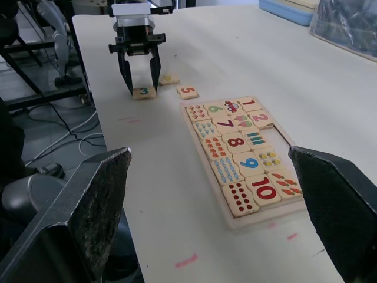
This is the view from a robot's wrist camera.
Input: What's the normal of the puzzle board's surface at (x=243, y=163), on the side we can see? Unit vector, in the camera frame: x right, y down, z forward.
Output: (0.02, -0.71, -0.70)
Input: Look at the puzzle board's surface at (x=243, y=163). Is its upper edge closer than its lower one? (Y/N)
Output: N
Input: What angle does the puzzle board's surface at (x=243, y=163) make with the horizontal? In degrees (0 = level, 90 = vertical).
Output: 1°
